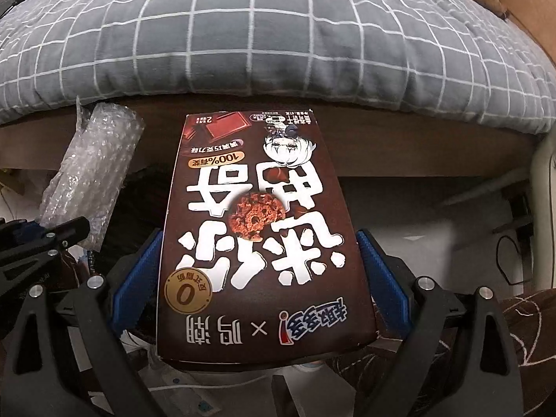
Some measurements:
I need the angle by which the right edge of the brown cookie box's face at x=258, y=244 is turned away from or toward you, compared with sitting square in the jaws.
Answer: Away from me by 1°.
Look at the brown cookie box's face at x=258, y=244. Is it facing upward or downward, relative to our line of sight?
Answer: Upward.
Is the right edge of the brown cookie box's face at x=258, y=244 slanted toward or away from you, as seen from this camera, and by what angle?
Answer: 0°.
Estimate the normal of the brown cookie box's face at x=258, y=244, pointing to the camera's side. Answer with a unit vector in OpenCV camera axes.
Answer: x=0.06, y=-0.53, z=-0.84
